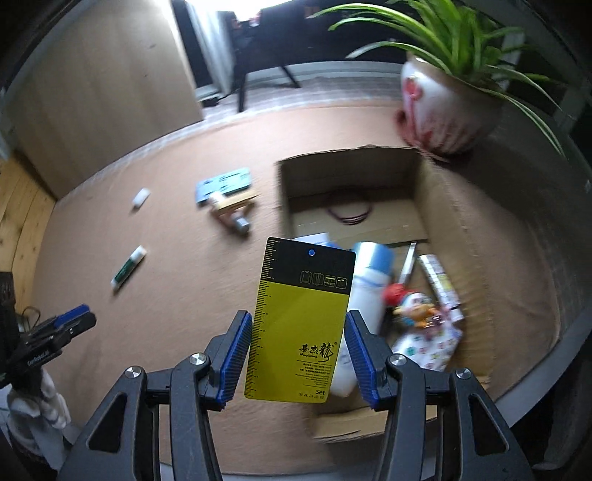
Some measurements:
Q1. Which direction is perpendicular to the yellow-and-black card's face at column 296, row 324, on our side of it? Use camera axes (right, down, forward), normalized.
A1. (0.01, -0.12, -0.99)

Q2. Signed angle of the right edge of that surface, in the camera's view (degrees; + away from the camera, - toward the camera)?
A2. 1

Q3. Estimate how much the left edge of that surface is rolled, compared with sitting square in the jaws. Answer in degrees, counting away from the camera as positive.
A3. 0

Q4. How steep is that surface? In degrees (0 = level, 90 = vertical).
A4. 20°.

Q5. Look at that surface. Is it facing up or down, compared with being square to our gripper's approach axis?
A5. Up.

